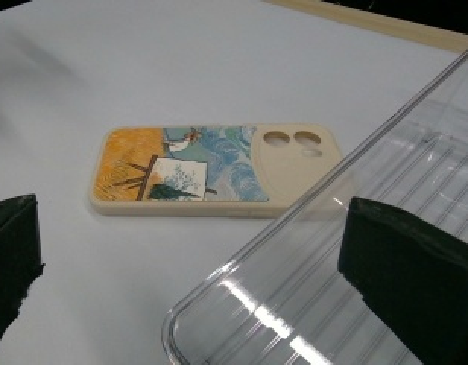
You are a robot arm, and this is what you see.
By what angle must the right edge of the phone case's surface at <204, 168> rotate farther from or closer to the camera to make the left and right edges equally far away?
Turn it closer to the camera by 1°.

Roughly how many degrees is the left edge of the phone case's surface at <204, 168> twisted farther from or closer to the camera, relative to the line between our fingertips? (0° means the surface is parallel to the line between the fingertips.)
Farther from the camera by 6°.

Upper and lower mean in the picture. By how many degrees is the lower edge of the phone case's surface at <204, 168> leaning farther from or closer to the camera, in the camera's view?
Closer to the camera by 44°.

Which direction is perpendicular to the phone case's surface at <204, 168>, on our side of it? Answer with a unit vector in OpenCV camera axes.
[0.08, -0.66, -0.75]

